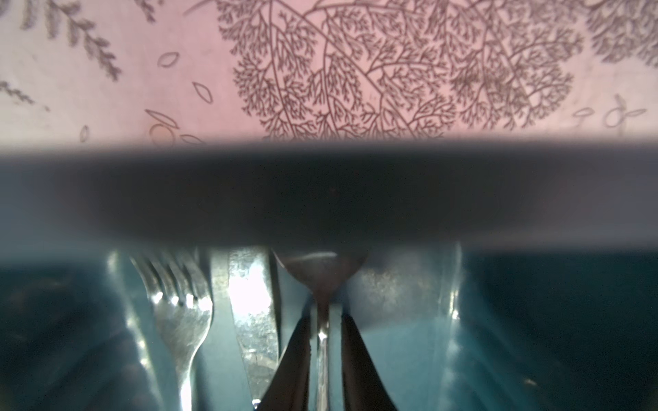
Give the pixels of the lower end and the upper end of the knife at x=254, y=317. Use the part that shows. x=264, y=403 and x=245, y=247
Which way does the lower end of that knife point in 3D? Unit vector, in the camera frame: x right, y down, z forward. x=0.02, y=0.96, z=0.28
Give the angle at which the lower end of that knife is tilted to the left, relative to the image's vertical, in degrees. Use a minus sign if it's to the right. -7
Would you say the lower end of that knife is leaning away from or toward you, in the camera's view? Away from me
